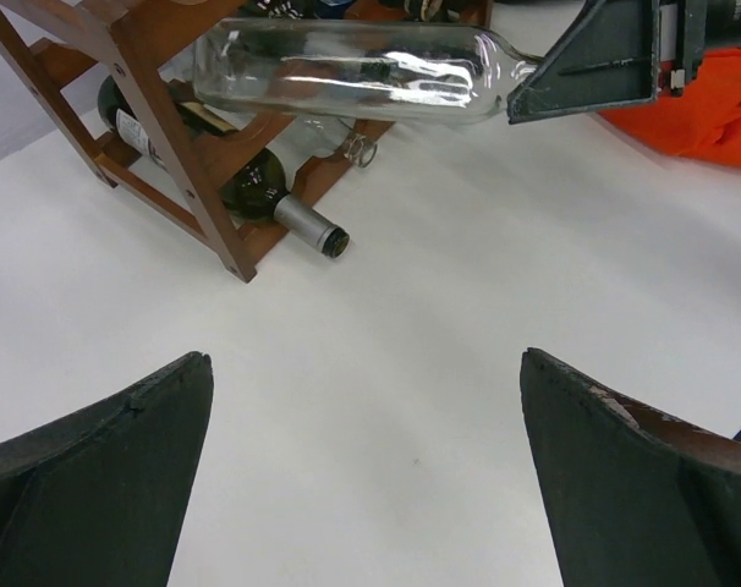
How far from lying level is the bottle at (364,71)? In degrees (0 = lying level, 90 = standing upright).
8°
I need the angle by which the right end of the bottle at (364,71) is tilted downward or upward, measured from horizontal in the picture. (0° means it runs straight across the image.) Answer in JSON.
{"direction": "down", "degrees": 2}
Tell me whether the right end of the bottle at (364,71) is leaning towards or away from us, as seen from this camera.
towards
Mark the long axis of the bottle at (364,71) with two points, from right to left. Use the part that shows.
(535,79) and (190,64)
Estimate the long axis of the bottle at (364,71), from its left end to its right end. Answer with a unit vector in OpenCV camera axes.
x=0.92, y=0.18, z=-0.33
